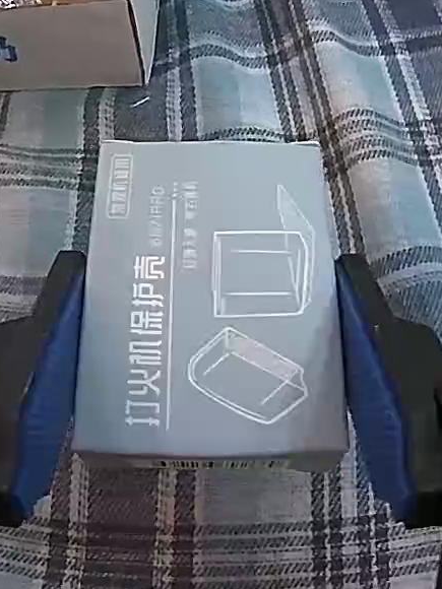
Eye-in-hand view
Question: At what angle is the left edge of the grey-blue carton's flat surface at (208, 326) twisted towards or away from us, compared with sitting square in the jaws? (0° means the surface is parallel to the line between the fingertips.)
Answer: 0°

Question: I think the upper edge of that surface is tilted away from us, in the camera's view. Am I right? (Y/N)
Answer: Y

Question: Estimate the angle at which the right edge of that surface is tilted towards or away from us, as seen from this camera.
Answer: 0°

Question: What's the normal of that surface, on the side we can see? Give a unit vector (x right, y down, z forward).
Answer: (0.02, -0.32, -0.95)

